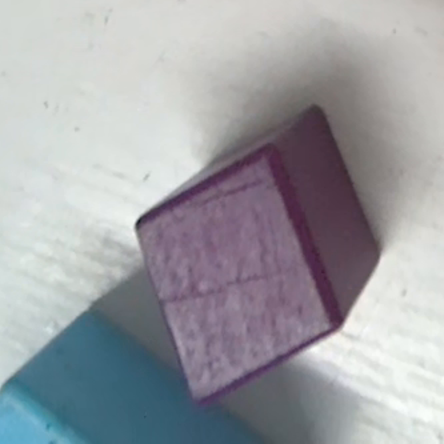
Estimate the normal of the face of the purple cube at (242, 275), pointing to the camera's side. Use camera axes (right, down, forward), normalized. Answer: x=-0.37, y=0.30, z=-0.88
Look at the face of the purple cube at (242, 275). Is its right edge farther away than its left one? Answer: nope
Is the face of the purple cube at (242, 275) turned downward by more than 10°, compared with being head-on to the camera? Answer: yep
